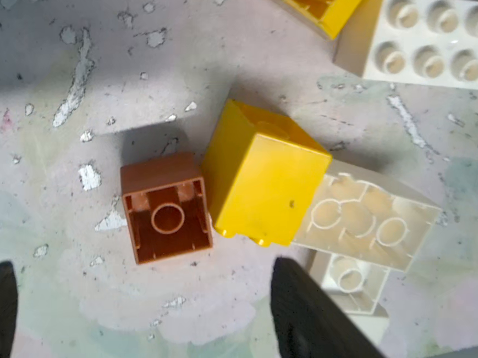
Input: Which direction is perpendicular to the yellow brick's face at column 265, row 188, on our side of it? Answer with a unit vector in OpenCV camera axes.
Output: [0.31, 0.52, -0.80]
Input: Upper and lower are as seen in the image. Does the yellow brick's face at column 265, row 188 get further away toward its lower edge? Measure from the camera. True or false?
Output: true
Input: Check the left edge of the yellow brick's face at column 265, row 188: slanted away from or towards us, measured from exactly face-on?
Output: towards
